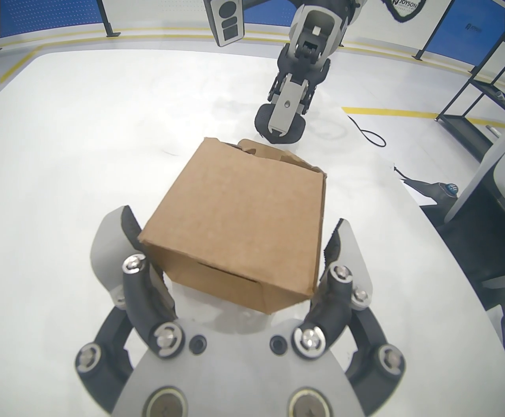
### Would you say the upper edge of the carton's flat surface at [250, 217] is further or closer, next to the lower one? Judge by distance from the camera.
further

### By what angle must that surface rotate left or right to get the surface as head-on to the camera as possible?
turn it 10 degrees left

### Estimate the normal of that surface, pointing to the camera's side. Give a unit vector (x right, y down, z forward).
[0.16, -0.59, -0.79]

